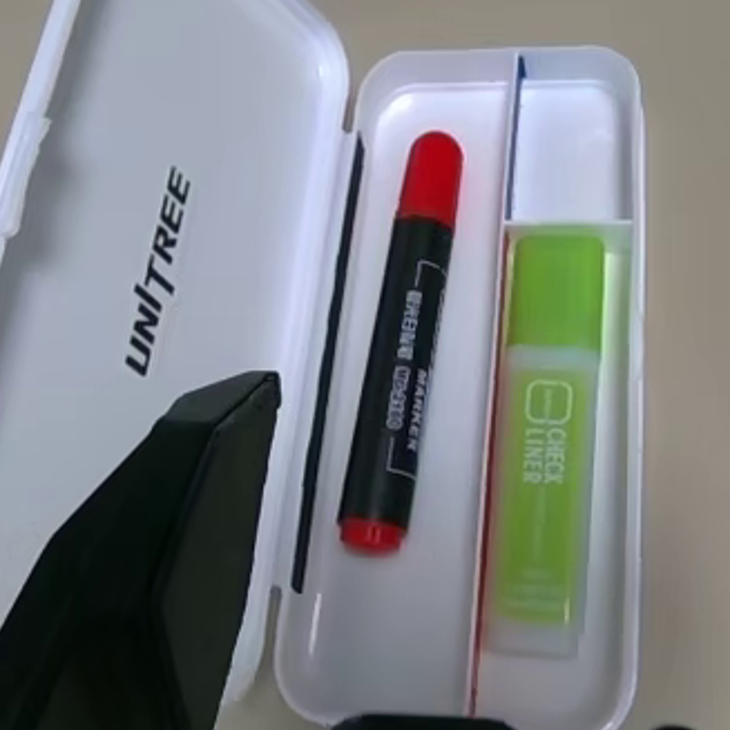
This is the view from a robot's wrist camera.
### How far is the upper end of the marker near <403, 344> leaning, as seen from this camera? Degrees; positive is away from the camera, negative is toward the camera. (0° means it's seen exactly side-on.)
24

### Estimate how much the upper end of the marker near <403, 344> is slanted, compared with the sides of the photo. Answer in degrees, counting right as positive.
11

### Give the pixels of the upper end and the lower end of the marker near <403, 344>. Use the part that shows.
<443, 133> and <364, 552>

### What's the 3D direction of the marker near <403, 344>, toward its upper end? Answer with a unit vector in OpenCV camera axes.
(0.19, -0.92, 0.35)

